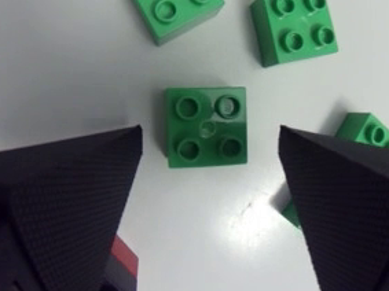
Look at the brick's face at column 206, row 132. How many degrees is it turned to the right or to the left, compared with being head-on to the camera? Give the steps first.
Normal (right, down, forward): (0.09, 0.14, -0.99)
Result: 7° right
